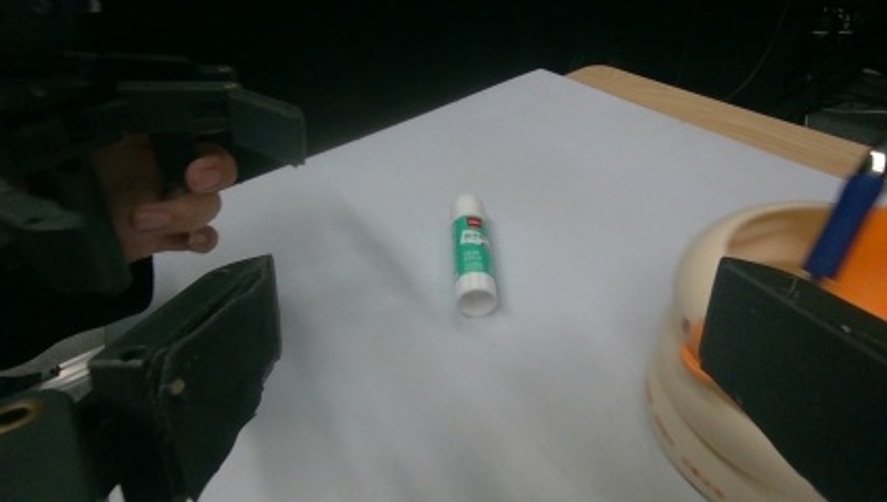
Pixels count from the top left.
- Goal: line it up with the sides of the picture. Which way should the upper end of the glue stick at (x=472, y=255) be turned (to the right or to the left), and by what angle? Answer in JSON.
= {"turn": "right", "degrees": 5}
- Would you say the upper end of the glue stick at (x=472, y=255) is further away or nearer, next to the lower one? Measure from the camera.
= Further away
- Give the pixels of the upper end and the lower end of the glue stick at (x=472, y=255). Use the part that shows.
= (x=466, y=195) and (x=478, y=315)
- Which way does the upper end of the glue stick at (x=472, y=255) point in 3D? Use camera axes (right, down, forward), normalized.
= x=-0.02, y=-0.70, z=0.72
